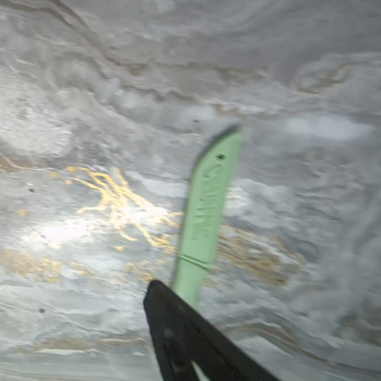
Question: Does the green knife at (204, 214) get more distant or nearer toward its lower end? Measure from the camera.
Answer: more distant

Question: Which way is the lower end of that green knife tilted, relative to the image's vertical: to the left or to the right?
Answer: left

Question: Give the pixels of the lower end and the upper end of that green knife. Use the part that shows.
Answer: (183, 303) and (225, 125)

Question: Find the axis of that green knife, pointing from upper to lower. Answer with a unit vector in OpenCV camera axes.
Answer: x=-0.21, y=0.93, z=0.31

